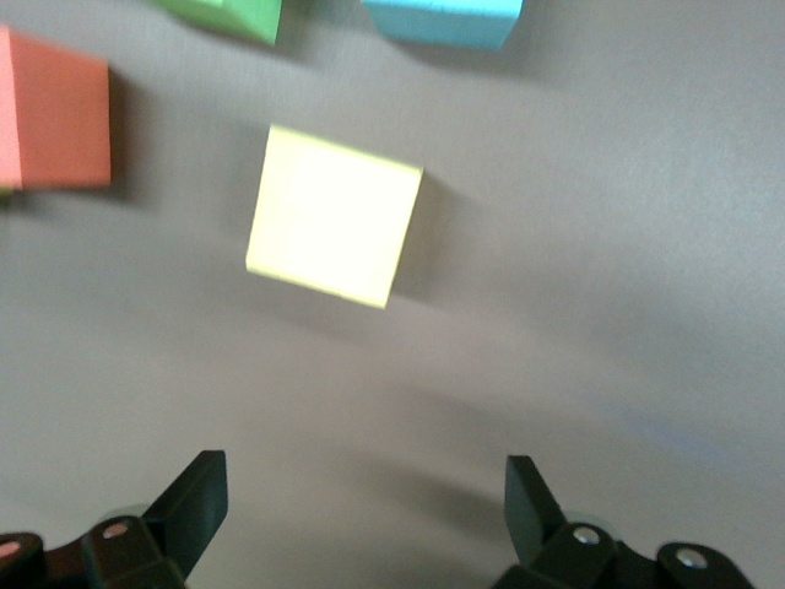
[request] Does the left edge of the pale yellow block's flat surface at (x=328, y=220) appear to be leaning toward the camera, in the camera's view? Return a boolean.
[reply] False
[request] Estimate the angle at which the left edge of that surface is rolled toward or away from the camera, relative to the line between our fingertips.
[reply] Away from the camera by 5°.
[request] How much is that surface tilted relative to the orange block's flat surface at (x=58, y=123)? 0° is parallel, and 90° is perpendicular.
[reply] 88°.
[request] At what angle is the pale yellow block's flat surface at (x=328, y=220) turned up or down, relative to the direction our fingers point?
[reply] Down by 12°.
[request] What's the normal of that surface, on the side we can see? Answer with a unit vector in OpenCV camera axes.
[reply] [-0.09, 0.28, -0.96]
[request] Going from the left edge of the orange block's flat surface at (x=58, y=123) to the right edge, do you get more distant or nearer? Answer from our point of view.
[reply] More distant.
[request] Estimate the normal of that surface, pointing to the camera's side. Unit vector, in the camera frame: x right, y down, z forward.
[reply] [0.98, 0.17, -0.08]
